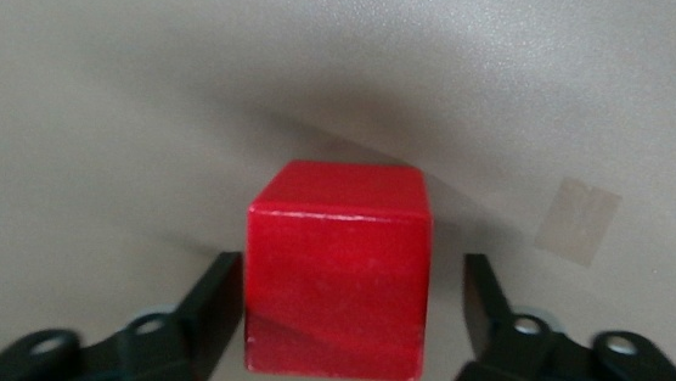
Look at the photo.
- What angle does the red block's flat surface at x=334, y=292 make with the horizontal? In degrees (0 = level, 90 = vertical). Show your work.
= Normal (right, down, forward): x=-0.10, y=0.29, z=-0.95
Up: x=-0.11, y=0.31, z=-0.95
Result: 1°
